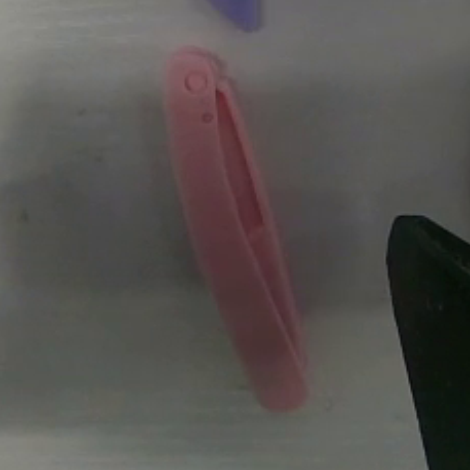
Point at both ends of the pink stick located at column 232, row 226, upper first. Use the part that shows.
column 183, row 49 and column 284, row 412
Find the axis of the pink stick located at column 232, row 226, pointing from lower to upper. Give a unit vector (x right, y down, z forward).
x=-0.24, y=-0.87, z=-0.44
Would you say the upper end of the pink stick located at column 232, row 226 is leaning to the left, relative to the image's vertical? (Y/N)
Y
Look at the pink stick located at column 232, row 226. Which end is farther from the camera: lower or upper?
lower
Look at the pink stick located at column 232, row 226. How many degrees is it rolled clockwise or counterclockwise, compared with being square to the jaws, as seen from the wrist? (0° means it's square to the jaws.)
17 degrees CCW
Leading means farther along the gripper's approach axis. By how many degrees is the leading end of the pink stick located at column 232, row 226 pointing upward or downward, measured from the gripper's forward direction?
59 degrees up
